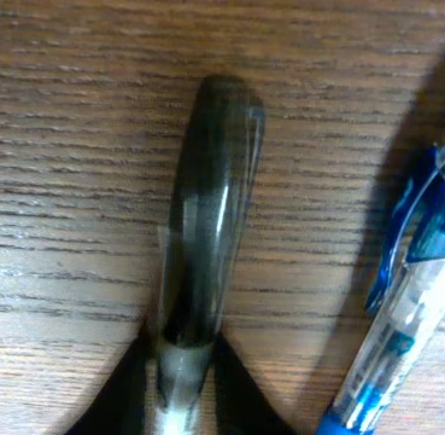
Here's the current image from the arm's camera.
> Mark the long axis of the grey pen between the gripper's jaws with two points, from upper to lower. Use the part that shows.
(235, 77) and (165, 434)
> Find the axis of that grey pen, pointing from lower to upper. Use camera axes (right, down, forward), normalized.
[0.19, -0.90, -0.38]
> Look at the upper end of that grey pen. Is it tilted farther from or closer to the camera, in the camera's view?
closer
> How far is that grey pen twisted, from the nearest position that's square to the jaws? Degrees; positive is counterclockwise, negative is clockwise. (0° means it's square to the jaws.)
-8
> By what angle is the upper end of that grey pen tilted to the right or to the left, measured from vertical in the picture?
right by 11°
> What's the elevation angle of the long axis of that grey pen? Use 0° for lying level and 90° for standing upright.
8°
